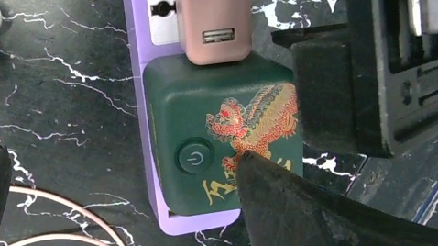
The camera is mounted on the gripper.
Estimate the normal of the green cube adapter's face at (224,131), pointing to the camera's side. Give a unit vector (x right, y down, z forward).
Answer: [0.29, 0.29, -0.91]
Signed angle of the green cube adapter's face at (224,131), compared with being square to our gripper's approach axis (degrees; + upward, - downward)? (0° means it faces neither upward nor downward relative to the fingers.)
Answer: 35
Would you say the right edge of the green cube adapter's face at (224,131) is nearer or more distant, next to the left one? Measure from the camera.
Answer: More distant
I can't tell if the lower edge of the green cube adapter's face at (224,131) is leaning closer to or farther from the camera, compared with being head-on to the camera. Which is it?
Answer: Farther
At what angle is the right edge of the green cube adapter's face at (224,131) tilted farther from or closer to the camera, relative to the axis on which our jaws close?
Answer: Farther by 4 degrees
